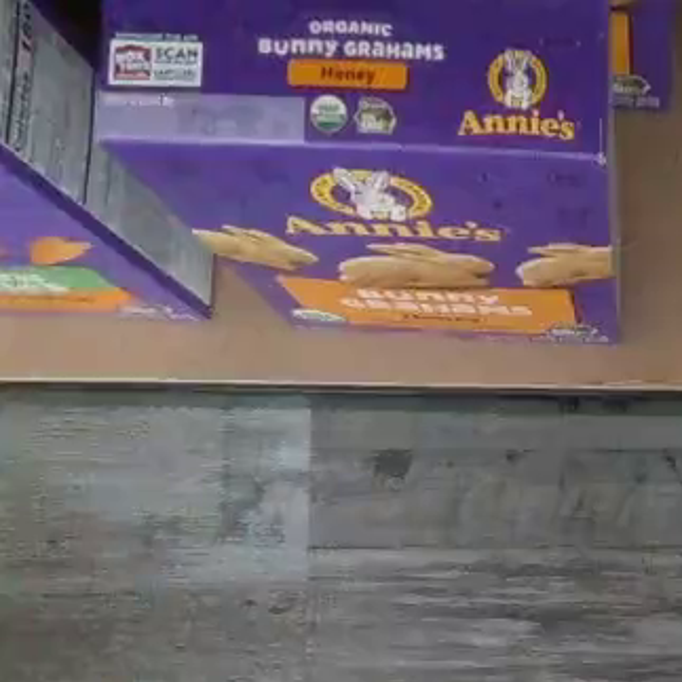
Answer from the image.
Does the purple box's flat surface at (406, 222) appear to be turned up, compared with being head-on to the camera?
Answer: no
